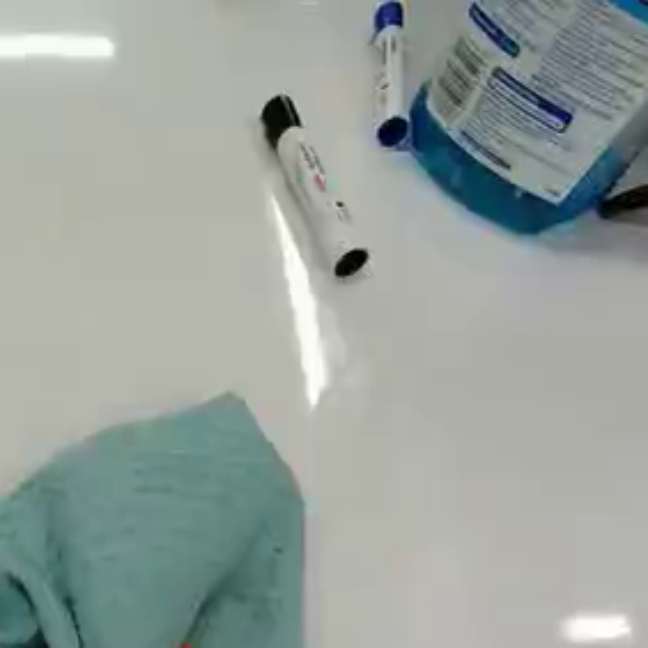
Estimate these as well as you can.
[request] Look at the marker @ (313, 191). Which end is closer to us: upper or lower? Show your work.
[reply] Ends: upper (270, 101); lower (352, 274)
Axis, lower to upper (right, down, forward): [-0.38, -0.77, 0.51]
Result: lower
